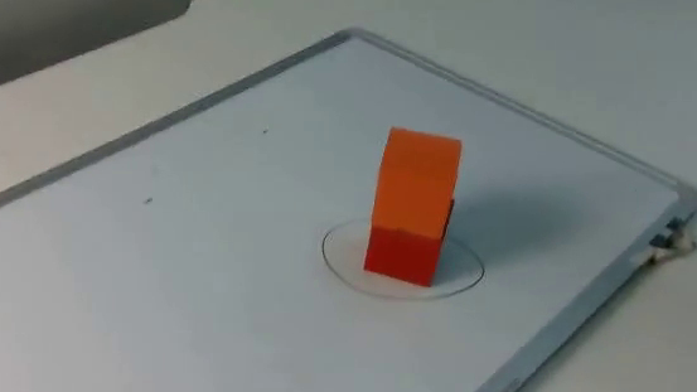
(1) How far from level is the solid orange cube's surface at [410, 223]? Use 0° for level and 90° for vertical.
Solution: 90°
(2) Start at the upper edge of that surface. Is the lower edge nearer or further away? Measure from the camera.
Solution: Further away
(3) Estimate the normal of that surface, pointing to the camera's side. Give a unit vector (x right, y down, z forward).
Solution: [-0.26, 0.58, -0.77]
